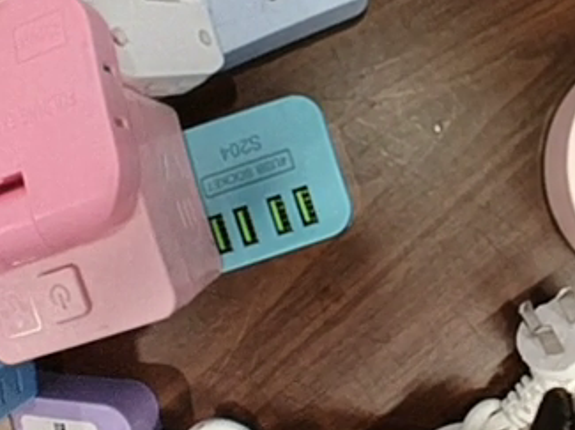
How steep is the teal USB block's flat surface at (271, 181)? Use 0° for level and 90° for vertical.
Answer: 2°
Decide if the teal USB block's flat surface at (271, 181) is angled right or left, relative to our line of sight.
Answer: left
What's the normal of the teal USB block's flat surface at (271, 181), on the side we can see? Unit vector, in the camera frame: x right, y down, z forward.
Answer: [-0.12, 0.06, -0.99]
